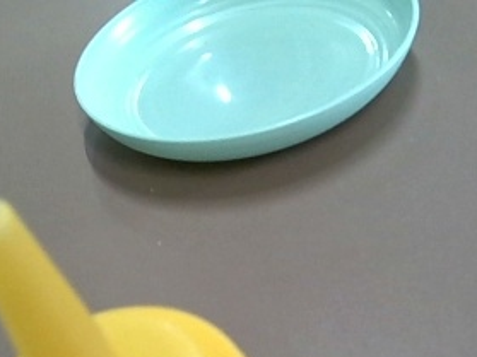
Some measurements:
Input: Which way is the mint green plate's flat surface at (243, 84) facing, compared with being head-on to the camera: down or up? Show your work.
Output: Normal (right, down, forward): x=-0.23, y=-0.78, z=-0.58
Result: up
